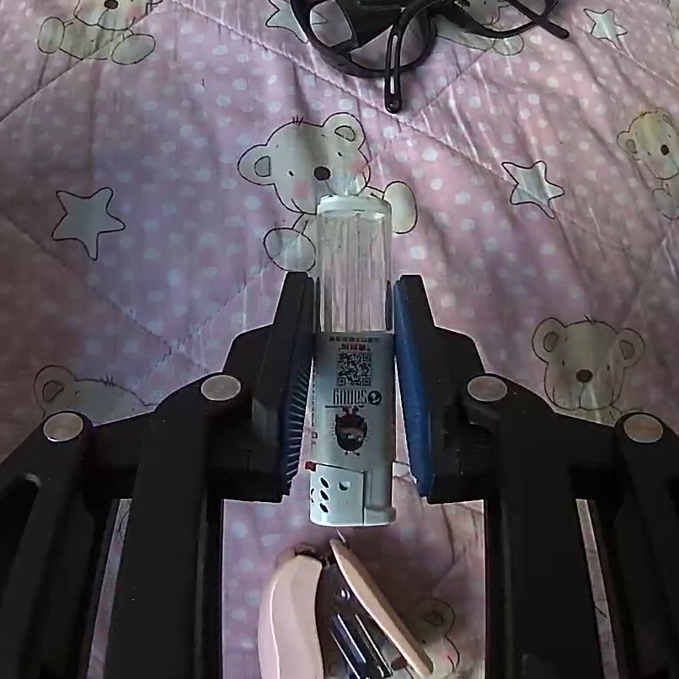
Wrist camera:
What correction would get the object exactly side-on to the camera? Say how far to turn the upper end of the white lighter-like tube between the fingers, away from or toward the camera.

turn it 7 deg toward the camera

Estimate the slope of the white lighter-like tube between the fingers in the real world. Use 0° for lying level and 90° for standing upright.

1 deg

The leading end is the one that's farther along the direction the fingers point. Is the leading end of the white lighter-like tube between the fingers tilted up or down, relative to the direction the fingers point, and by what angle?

45 deg up

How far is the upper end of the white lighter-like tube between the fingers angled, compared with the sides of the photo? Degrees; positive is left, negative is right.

-1

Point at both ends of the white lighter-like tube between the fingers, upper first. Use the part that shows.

(x=356, y=196) and (x=349, y=527)

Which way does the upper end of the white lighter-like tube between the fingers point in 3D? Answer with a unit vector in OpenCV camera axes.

(0.03, -0.99, 0.16)

